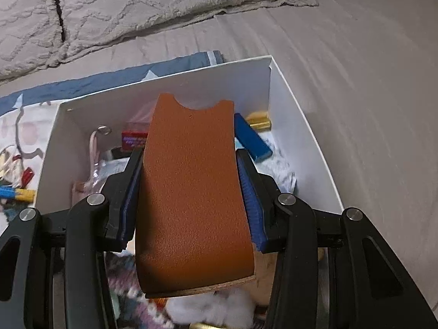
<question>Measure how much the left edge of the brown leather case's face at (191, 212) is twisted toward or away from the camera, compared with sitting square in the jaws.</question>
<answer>away by 1 degree</answer>
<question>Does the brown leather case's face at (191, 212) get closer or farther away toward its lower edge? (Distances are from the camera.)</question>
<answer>closer</answer>
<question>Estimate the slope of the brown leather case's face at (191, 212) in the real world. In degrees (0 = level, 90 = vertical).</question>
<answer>15 degrees</answer>
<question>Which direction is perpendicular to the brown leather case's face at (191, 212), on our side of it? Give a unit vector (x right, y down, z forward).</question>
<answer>[0.07, -0.56, -0.82]</answer>
